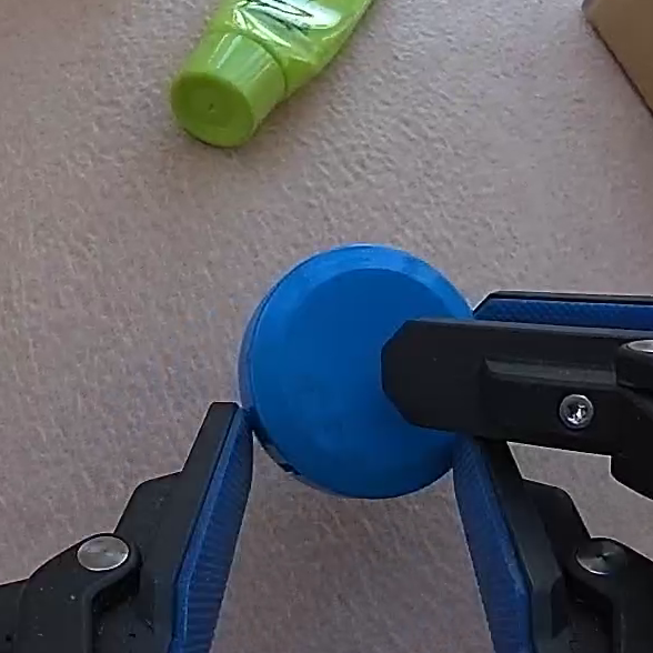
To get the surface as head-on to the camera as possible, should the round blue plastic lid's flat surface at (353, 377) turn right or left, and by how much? Turn it 13 deg left
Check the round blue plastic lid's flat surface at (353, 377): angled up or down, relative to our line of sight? Up
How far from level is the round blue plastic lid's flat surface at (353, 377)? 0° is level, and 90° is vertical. 10 deg
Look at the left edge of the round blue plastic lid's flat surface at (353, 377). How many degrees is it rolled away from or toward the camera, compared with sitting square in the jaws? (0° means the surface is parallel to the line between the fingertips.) 12 deg toward
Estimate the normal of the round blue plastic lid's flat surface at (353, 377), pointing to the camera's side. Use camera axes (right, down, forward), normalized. [0.18, -0.21, -0.96]
